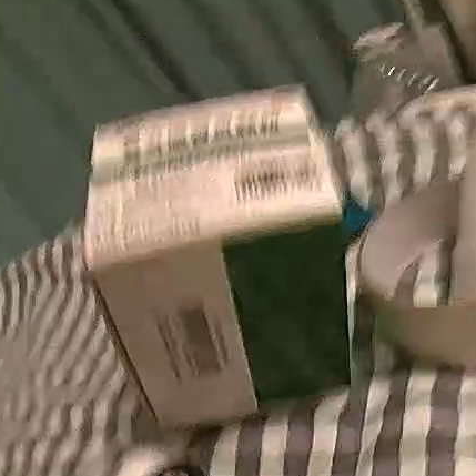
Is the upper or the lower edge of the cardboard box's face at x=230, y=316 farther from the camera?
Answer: lower
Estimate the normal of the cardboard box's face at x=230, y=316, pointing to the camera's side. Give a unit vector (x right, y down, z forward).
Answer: [0.10, 0.61, -0.79]
